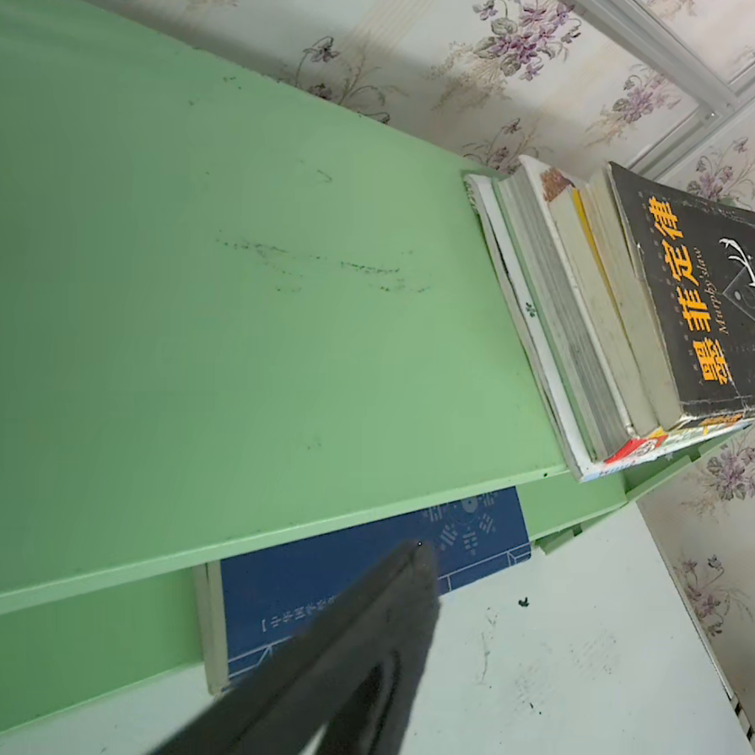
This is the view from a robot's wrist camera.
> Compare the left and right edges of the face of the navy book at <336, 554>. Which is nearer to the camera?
The left edge.
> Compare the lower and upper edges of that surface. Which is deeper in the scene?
The upper edge.
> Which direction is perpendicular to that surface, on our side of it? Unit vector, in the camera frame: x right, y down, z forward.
x=0.53, y=-0.39, z=-0.75
